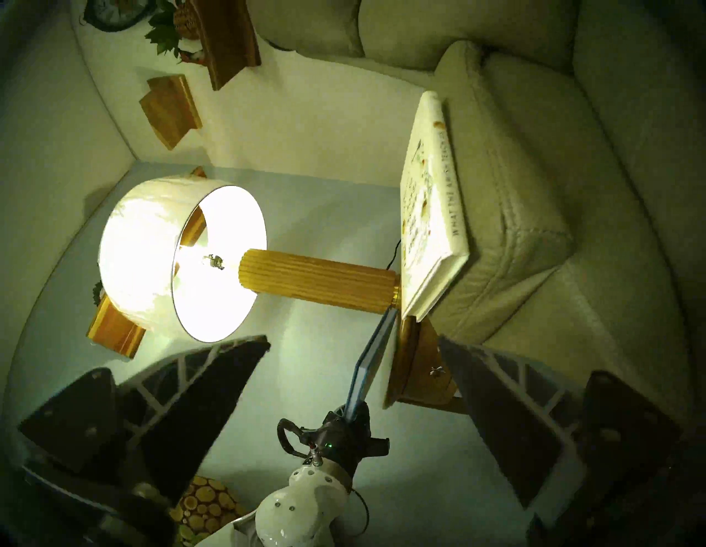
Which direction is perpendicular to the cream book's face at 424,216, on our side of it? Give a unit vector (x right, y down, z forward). [-1.00, -0.10, -0.01]
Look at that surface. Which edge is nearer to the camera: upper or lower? lower
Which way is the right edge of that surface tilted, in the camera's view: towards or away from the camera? towards
